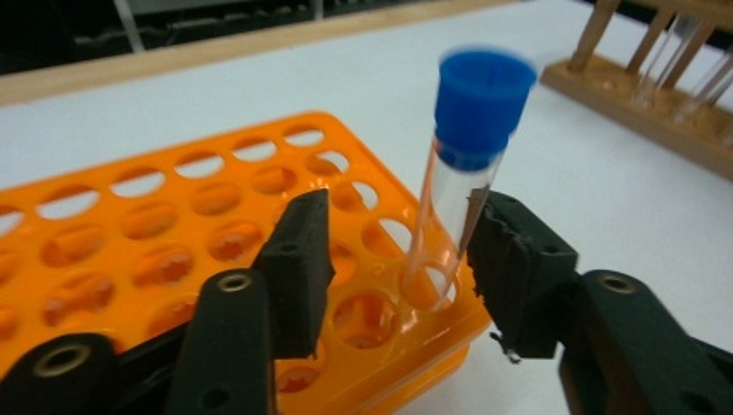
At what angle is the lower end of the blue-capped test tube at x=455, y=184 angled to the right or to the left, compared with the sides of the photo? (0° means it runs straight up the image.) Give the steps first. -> Ends: lower x=417, y=307; upper x=495, y=50
Result: 17° left
